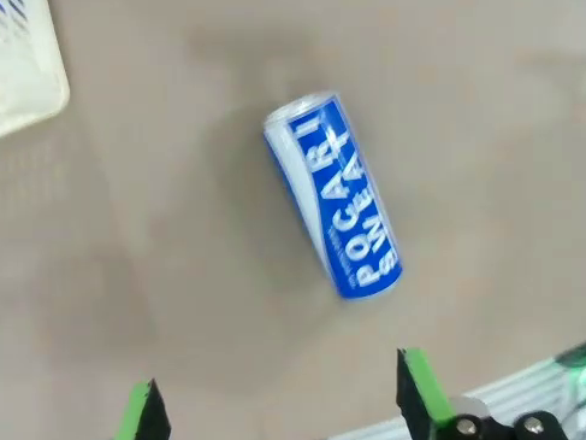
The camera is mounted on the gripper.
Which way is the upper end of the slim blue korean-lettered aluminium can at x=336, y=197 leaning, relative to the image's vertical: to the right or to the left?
Left.

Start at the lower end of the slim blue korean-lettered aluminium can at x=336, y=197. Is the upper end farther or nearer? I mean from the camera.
Nearer.

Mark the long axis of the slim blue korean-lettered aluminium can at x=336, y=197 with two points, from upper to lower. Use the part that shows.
x=295, y=100 and x=374, y=294

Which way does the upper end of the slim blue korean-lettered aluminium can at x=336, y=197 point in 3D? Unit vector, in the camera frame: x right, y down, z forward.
[-0.39, -0.87, -0.31]

